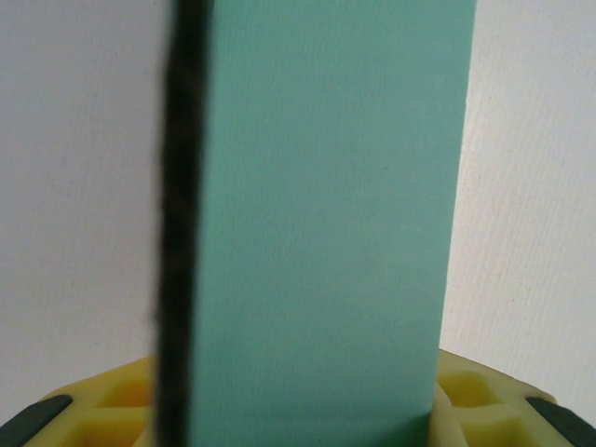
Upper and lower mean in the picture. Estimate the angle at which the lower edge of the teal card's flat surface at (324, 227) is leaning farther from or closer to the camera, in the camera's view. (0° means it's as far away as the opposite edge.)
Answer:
8° farther
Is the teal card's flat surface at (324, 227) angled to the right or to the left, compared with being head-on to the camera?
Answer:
Right
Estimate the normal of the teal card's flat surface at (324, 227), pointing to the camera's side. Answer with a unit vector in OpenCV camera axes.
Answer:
(0.09, 0.12, -0.99)
